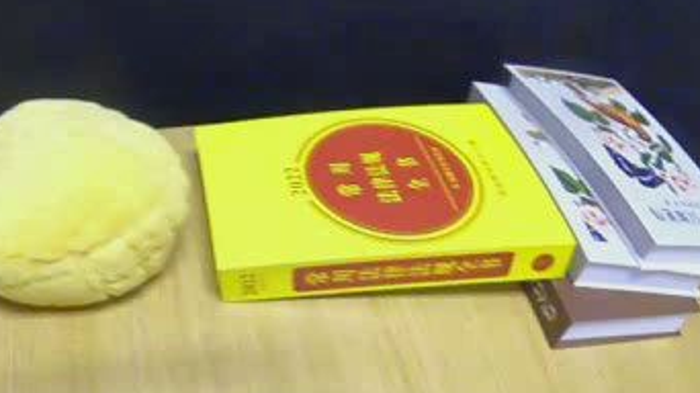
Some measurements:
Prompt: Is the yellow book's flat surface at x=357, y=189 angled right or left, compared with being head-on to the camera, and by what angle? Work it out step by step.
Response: Normal (right, down, forward): [0.02, -0.73, -0.68]
Result: 2° right

